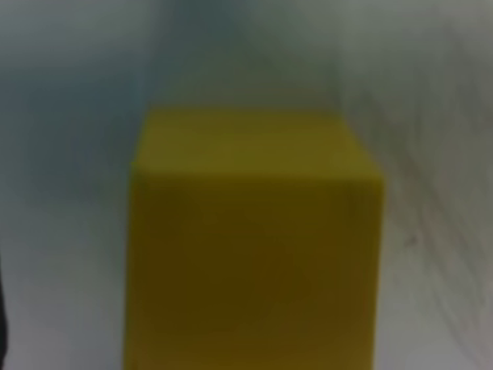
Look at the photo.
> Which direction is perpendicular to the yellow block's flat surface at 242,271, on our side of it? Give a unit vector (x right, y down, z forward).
(0.06, 0.28, -0.96)
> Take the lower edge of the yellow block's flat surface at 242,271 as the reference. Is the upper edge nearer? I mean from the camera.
yes
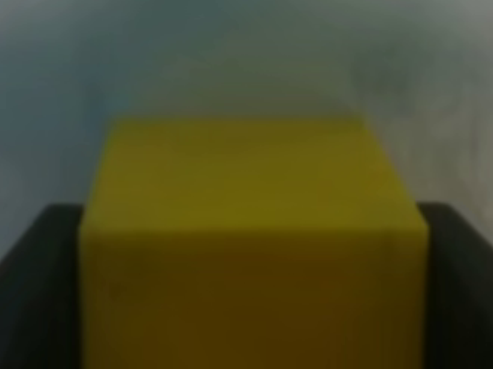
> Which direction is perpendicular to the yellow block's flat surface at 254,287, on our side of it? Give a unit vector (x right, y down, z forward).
(0.12, 0.20, -0.97)
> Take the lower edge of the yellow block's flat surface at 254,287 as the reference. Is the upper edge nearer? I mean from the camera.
yes
